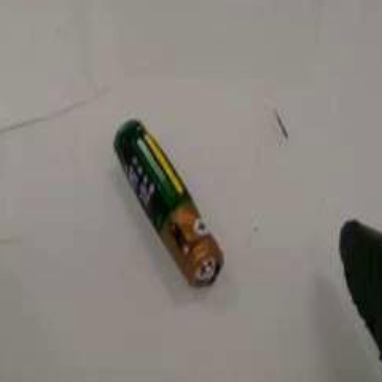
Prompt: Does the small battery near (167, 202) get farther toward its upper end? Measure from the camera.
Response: Yes.

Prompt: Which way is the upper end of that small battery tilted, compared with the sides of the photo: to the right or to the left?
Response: Left.

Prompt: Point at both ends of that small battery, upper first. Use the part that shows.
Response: (125, 122) and (210, 283)

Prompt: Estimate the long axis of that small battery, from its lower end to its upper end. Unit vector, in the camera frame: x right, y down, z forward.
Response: [-0.50, -0.67, 0.54]

